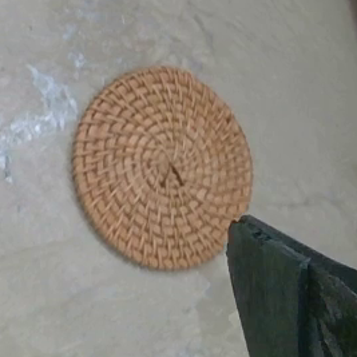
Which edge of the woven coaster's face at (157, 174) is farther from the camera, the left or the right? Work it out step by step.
Normal (right, down, forward): (0.51, -0.10, -0.86)
Result: the right edge
